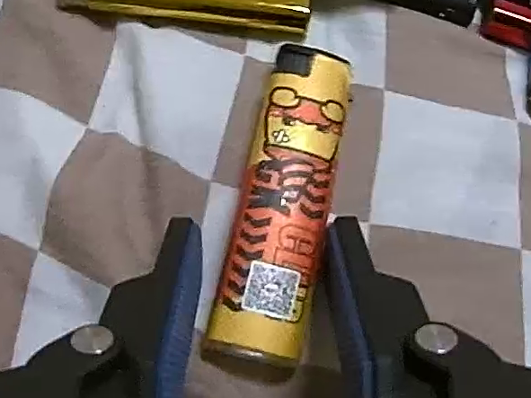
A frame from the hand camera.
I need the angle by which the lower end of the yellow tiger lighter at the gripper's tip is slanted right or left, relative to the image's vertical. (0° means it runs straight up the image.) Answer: left by 14°
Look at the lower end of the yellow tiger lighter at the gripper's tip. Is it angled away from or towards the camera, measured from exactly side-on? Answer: towards
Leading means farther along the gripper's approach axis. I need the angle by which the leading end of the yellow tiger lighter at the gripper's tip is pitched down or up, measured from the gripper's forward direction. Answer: up by 48°
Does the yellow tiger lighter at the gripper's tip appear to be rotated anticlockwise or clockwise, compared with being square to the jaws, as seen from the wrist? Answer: clockwise
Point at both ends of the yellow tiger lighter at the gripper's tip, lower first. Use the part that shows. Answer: column 246, row 361 and column 322, row 50
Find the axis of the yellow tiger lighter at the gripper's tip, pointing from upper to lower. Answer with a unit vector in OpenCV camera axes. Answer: (-0.24, 0.93, -0.27)
